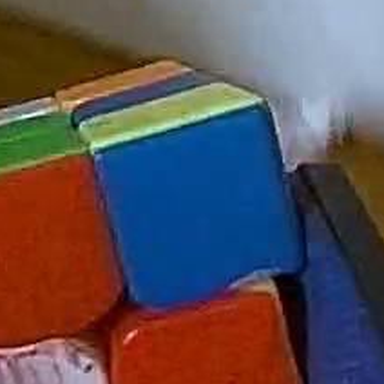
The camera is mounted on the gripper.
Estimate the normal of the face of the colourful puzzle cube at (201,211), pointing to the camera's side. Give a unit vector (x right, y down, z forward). x=0.10, y=0.06, z=-0.99
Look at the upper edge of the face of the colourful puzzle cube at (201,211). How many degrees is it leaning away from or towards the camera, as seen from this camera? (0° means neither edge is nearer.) Towards the camera by 5°
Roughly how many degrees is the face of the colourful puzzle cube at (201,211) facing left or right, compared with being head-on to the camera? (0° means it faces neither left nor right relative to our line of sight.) Right by 6°
